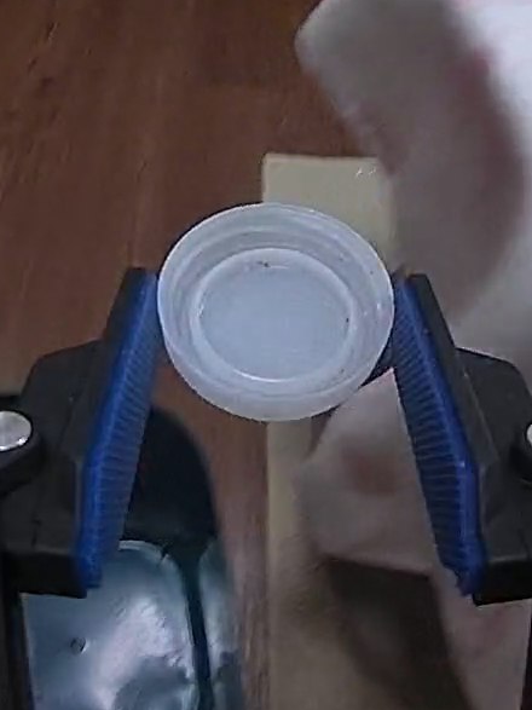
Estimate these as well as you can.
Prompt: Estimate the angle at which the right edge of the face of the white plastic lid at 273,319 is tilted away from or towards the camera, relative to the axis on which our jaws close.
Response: towards by 2°

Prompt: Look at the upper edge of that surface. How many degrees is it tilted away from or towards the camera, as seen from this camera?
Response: away by 15°

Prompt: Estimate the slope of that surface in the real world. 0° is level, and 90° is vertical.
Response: 15°

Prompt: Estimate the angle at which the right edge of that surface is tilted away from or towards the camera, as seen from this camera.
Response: towards by 1°

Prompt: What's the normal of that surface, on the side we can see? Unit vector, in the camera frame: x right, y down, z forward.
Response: (-0.02, -0.21, -0.98)

